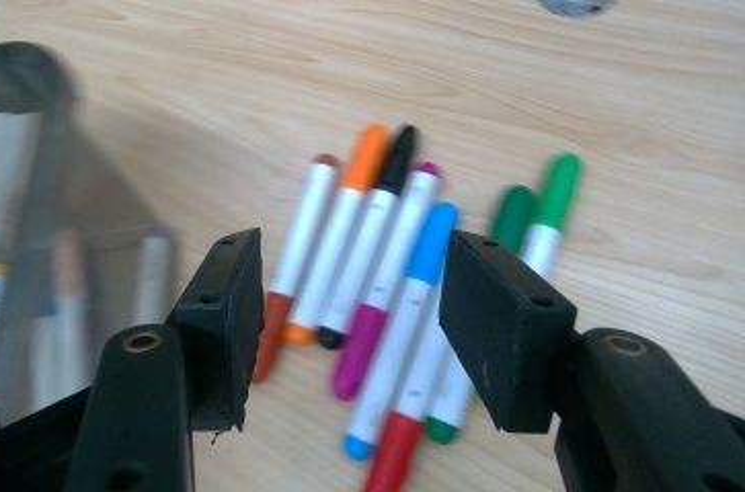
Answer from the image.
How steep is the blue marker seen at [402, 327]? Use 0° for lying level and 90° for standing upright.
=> 1 degree
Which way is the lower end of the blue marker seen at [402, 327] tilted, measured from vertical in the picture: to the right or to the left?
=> to the left
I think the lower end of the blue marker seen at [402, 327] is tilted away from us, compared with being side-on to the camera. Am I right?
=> no
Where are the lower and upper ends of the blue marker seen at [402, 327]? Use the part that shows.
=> [352, 457] and [449, 203]
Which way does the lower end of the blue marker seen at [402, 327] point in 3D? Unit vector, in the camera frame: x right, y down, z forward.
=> [-0.36, 0.88, -0.31]
